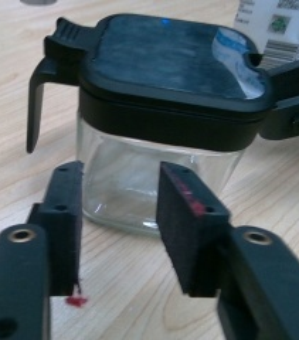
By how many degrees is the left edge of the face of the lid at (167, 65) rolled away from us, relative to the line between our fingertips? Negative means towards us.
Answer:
-3
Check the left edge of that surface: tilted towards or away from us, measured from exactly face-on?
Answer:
Towards
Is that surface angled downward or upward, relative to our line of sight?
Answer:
Up
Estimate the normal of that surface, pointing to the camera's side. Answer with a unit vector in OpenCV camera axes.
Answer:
x=0.19, y=-0.66, z=-0.73
